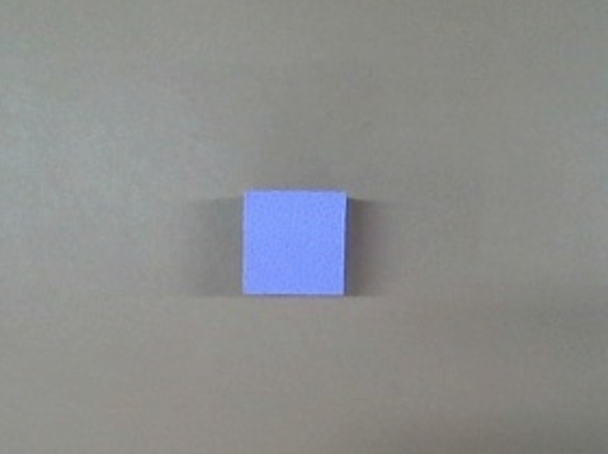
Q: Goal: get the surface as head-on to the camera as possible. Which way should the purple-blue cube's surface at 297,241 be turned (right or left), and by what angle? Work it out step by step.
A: Normal (right, down, forward): x=0.00, y=0.01, z=-1.00
Result: 0 deg.
